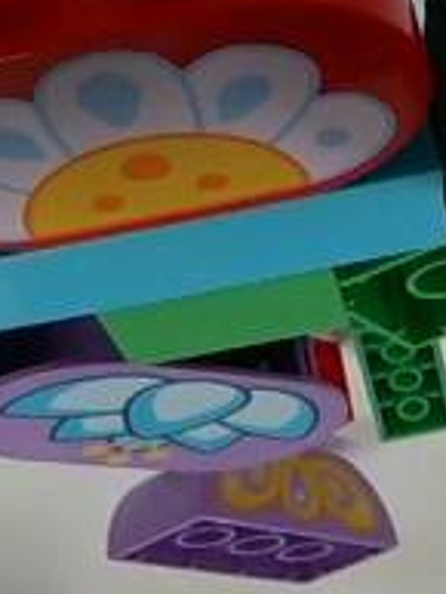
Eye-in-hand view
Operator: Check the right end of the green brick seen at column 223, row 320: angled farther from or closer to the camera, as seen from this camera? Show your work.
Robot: Ends: right column 339, row 295; left column 106, row 345
Axis, left to right (right, down, forward): [0.95, -0.20, -0.22]
Result: Closer
